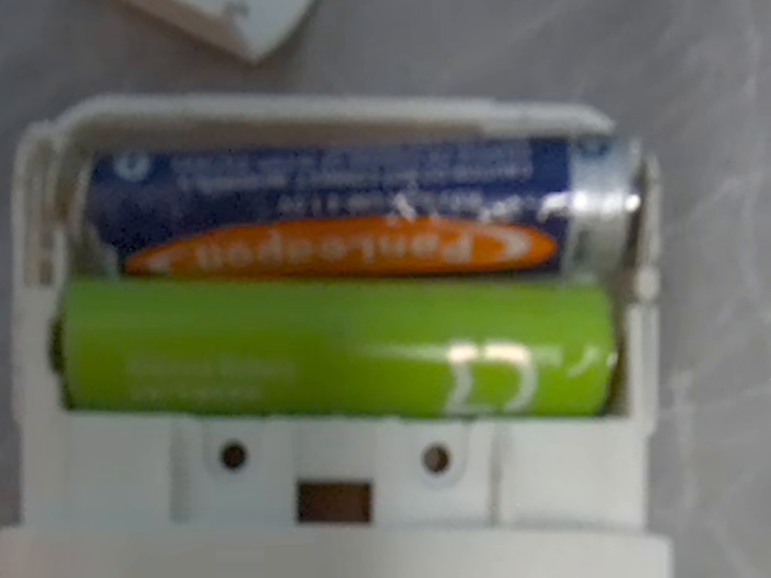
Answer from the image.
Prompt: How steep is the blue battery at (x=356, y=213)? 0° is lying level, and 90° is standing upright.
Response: 17°

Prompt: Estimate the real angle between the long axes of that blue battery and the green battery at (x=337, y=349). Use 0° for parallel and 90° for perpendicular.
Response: 1°

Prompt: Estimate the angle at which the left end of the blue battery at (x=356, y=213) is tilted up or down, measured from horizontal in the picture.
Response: 0°

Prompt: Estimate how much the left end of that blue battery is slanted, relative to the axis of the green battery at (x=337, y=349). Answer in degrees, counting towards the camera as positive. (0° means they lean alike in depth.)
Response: 1

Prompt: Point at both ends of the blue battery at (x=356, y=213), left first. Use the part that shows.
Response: (x=77, y=214) and (x=639, y=211)

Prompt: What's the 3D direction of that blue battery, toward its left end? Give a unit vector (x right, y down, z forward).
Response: x=-1.00, y=-0.01, z=-0.01

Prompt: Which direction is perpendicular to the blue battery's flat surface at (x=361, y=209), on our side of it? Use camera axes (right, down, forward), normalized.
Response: x=0.01, y=-0.44, z=-0.90

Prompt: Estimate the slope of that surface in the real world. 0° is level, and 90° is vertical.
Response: 18°

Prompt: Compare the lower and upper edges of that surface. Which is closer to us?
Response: Lower

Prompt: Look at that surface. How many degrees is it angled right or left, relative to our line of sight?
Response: 1° left

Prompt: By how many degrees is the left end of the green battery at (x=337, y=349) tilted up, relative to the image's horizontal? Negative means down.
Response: 1

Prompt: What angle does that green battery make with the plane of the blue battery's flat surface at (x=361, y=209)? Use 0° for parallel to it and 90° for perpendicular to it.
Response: 1°

